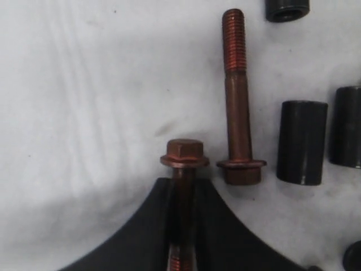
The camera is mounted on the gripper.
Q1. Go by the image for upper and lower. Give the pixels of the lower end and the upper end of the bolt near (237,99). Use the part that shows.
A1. (241,184) and (233,9)

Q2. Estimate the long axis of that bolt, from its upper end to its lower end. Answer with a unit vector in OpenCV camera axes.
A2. [0.03, 1.00, -0.04]

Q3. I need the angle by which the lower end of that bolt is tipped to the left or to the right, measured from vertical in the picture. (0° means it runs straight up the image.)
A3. 2 deg right

